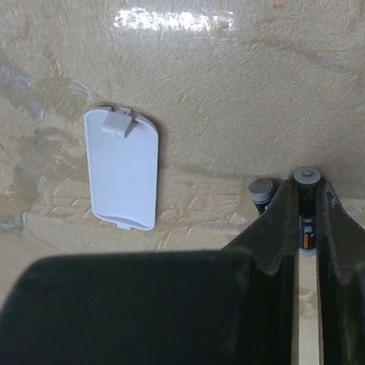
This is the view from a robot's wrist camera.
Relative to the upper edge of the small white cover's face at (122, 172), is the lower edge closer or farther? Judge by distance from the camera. farther
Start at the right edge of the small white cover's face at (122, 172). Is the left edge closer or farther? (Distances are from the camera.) farther
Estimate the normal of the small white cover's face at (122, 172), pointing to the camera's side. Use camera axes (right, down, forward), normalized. (-0.34, 0.65, -0.68)
